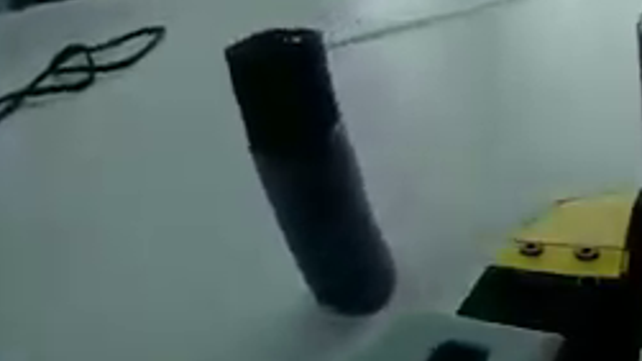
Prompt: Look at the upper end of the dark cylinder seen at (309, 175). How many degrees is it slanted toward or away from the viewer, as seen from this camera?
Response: 27° toward the viewer

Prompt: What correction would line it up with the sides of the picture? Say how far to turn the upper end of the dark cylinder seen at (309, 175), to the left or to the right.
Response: turn it 19° to the right

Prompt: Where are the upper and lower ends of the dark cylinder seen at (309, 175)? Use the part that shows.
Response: (270, 29) and (368, 314)

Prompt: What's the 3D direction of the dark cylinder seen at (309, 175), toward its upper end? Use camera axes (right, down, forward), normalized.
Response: x=-0.27, y=-0.86, z=-0.44

